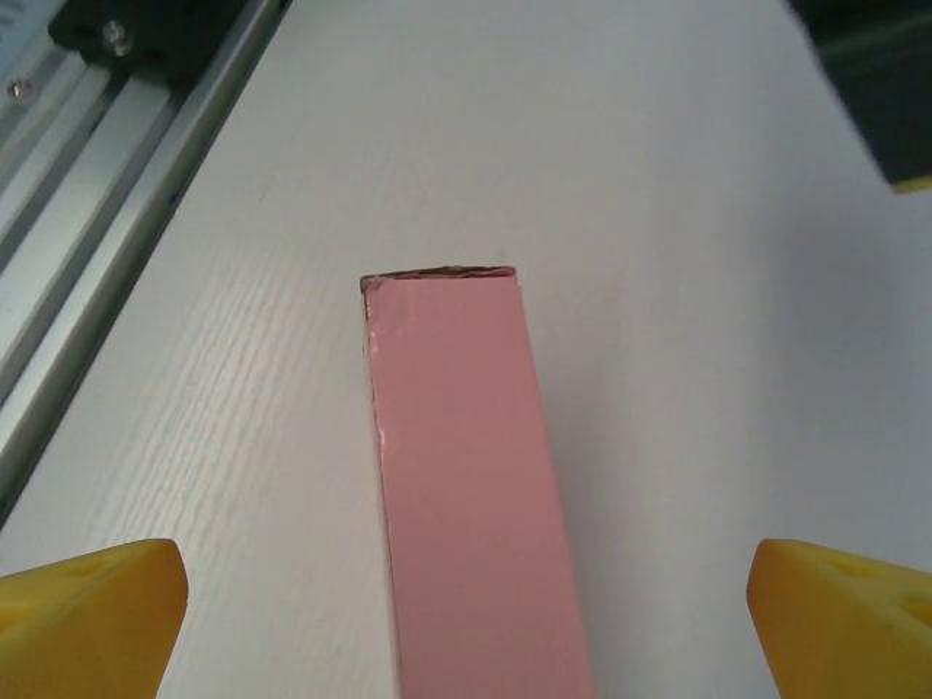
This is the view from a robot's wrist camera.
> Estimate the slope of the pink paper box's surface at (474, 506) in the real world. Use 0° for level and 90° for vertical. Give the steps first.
Normal (right, down, forward): x=0.14, y=-0.35, z=-0.93
Up: x=0.10, y=-0.35, z=-0.93
Result: 2 degrees.
